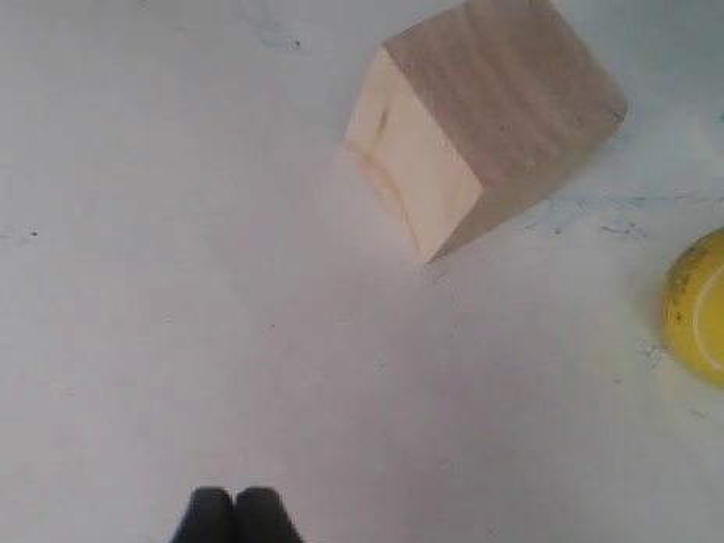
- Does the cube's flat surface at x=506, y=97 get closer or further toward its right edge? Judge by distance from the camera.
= Further
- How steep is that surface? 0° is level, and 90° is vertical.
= 1 deg
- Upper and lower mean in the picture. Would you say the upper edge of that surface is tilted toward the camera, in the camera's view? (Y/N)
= N
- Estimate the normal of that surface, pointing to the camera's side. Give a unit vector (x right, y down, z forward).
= [0.20, -0.35, -0.91]
